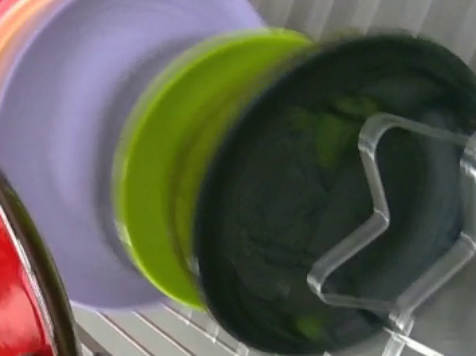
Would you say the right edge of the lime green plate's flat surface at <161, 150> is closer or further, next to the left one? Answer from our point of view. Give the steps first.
Normal (right, down, forward): [0.44, 0.18, -0.88]
Result: further
